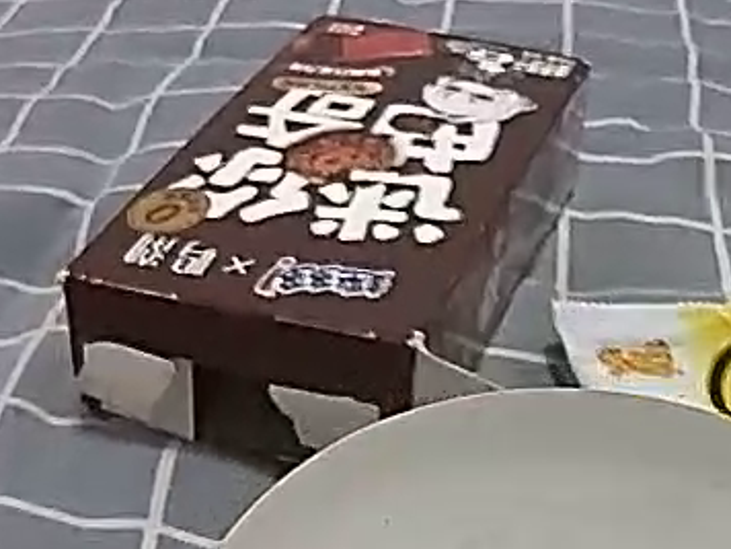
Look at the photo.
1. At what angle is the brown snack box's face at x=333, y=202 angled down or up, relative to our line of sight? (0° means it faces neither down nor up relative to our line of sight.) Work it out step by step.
Normal (right, down, forward): x=-0.02, y=-0.81, z=-0.59
Result: 57 degrees up.
